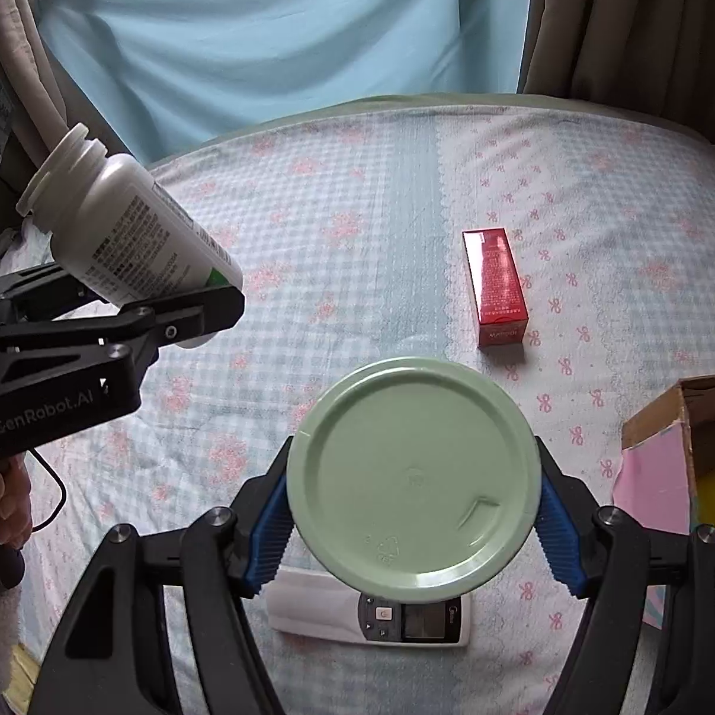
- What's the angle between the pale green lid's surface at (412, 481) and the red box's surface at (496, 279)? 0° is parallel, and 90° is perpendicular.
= 8°
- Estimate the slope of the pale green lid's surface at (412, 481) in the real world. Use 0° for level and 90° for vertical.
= 6°
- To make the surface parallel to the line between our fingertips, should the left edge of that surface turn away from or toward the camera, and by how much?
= Turn it 1° toward the camera
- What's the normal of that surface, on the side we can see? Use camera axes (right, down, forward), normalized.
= [-0.14, -0.37, -0.92]
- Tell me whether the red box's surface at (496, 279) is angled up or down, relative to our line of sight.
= Up
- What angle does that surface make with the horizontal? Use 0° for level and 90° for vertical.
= 1°
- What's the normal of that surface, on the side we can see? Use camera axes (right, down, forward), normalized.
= [-0.26, -0.41, -0.87]
